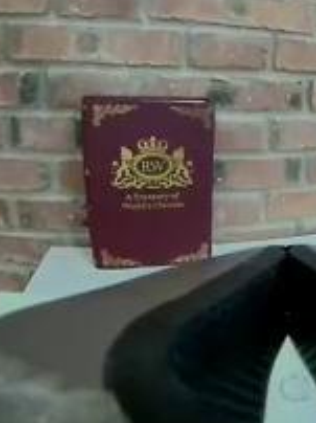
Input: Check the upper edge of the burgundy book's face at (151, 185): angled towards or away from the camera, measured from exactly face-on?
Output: Towards the camera
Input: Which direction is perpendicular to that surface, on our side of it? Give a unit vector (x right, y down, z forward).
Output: [0.01, 0.44, -0.90]
